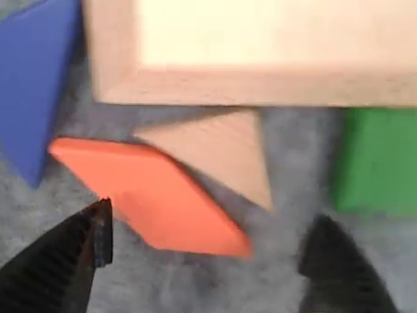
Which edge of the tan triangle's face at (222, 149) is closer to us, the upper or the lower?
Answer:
the upper edge
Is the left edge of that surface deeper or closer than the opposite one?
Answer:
closer
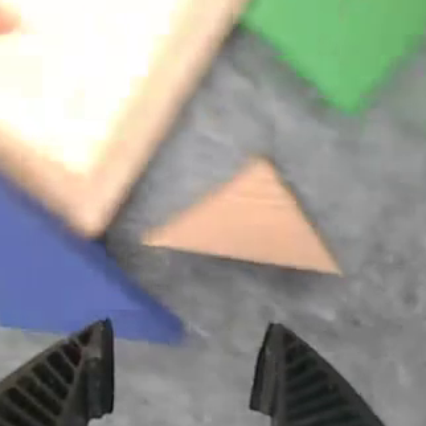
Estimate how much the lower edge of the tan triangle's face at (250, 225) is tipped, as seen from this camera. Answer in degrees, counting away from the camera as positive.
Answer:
13
